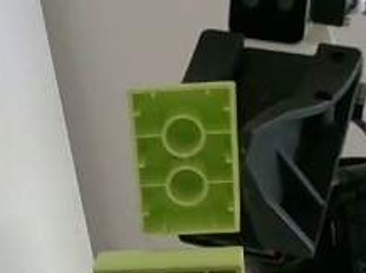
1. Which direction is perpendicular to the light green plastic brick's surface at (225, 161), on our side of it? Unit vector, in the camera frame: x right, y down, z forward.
x=-0.10, y=0.13, z=-0.99
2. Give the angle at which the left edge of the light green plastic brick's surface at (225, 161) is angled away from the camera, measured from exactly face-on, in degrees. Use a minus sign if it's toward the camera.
2
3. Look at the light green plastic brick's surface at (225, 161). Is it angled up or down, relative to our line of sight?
Down
